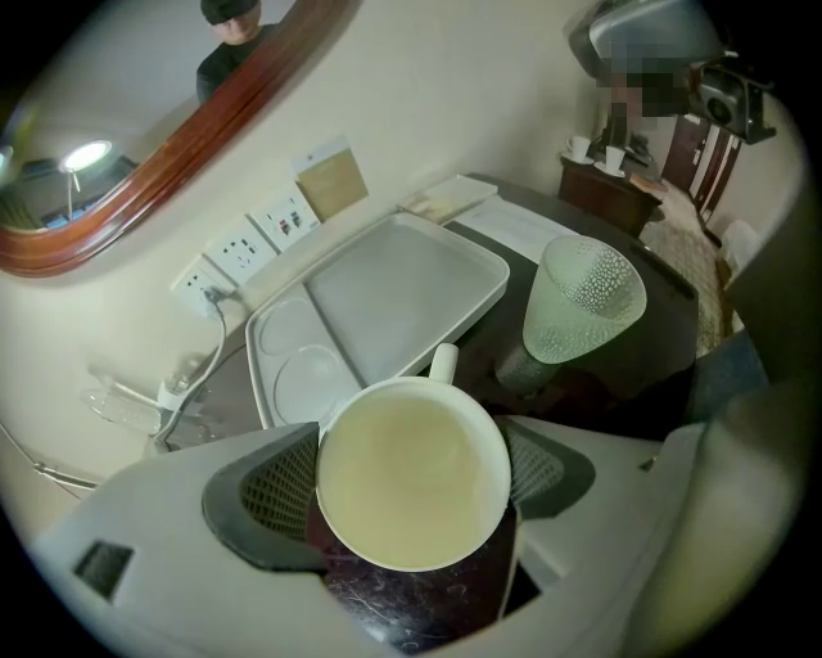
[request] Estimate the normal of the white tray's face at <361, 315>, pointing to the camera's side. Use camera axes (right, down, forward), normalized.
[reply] [-0.17, -0.50, -0.85]
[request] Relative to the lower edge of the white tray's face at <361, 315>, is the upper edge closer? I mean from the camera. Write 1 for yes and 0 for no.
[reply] 0
